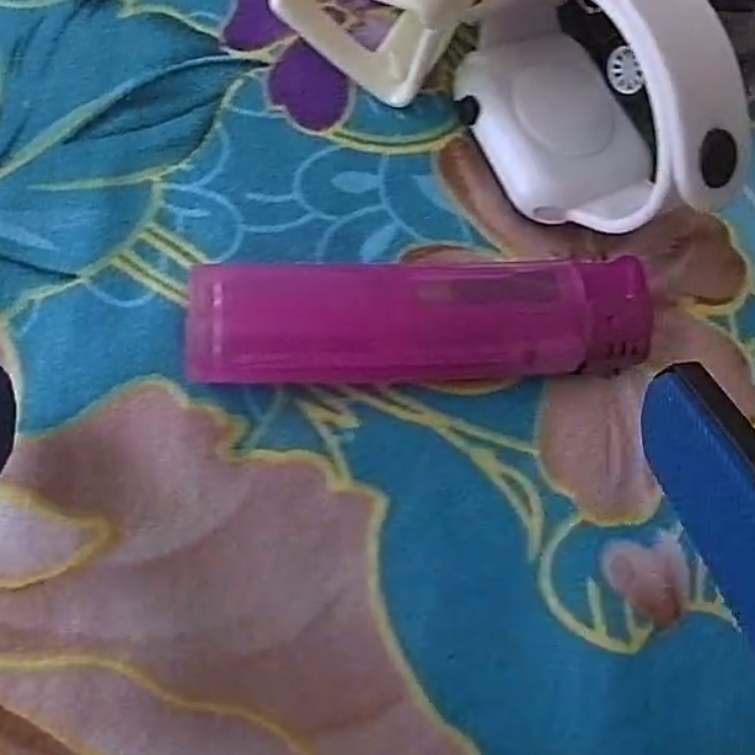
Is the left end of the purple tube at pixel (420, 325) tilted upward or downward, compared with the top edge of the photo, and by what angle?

1 degree down

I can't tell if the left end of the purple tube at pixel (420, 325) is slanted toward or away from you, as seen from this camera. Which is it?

toward

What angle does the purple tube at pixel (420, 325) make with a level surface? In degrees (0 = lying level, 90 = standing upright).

4 degrees

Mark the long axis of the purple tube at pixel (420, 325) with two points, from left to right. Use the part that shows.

(187, 322) and (652, 317)

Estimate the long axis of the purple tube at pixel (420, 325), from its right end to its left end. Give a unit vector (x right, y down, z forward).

(-0.98, 0.01, -0.20)

